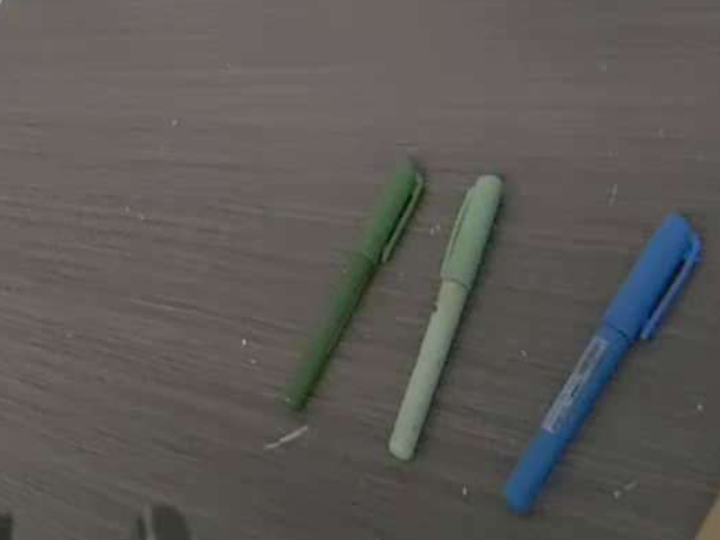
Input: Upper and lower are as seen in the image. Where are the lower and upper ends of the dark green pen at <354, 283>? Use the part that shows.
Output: <289, 407> and <418, 162>
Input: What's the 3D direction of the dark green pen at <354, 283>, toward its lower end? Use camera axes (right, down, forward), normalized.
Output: [-0.47, 0.82, -0.31]
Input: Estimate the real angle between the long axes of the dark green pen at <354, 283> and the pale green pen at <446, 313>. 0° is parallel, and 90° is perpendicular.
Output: 8 degrees
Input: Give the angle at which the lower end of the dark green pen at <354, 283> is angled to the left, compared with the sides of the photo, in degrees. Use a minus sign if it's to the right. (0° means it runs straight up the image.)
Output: 28
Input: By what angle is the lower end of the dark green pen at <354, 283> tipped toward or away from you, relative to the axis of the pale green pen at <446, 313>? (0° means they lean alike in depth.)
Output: away by 4 degrees
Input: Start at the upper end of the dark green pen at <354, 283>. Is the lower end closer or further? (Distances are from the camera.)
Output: closer
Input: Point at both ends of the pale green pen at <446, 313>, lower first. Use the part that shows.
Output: <398, 458> and <491, 173>
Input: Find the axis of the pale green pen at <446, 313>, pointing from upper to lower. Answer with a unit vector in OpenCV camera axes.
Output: [-0.36, 0.85, -0.38]
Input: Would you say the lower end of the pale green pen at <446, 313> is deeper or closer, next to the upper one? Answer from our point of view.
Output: closer
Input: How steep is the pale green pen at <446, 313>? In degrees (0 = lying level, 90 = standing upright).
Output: 2 degrees
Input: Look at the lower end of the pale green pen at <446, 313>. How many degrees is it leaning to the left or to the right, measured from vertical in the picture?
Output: left by 18 degrees
